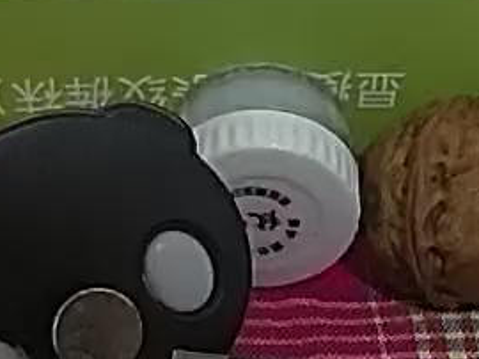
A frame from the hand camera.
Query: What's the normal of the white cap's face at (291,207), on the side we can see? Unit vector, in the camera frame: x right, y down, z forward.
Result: x=-0.02, y=0.63, z=-0.78
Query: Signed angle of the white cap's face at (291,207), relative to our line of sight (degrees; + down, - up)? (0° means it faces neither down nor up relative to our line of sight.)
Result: 40
